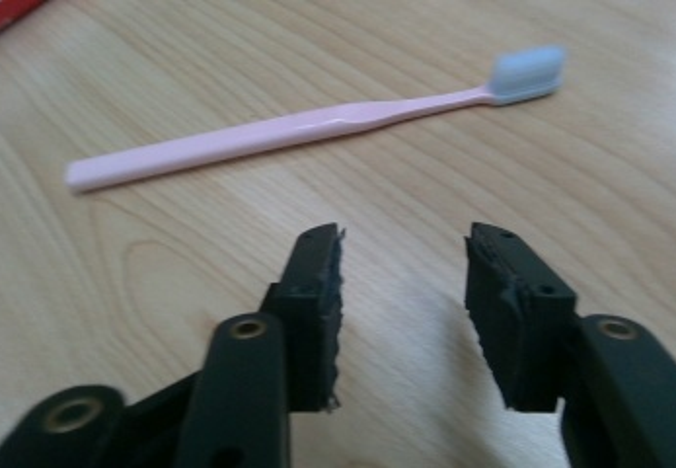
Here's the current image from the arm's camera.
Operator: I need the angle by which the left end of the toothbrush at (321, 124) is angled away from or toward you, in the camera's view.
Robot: 1° away from me
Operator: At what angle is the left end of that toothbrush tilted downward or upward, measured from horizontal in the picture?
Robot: 12° downward
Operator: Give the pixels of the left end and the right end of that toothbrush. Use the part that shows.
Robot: (64, 178) and (565, 75)
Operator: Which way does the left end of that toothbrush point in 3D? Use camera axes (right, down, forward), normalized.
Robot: x=-0.98, y=0.21, z=0.03
